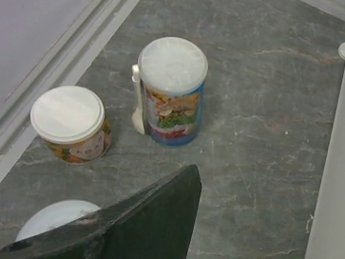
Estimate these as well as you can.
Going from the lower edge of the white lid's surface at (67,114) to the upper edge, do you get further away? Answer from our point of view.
Yes
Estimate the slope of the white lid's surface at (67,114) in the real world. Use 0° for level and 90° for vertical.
2 degrees
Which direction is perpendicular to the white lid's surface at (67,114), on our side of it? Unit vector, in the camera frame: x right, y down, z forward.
x=-0.01, y=-0.41, z=-0.91
